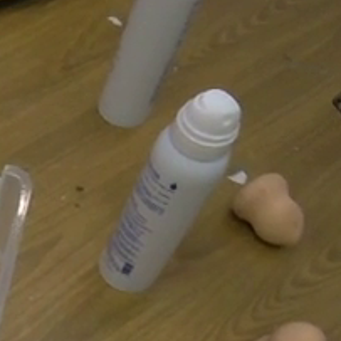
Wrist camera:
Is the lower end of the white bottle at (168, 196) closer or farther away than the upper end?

farther away

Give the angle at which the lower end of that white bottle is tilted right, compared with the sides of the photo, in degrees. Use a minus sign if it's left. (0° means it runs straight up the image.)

-27

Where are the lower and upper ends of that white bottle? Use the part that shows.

(120, 289) and (223, 91)

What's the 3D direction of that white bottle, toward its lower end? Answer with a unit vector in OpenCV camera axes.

(-0.32, 0.71, 0.63)

